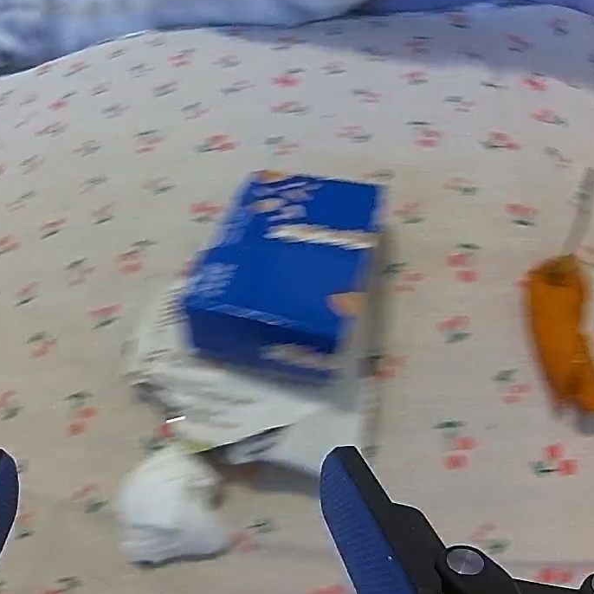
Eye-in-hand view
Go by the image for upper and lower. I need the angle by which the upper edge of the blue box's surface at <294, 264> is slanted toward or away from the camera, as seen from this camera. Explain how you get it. Normal (right, down, forward): (0.01, -0.73, -0.69)
Result: Away from the camera by 50 degrees
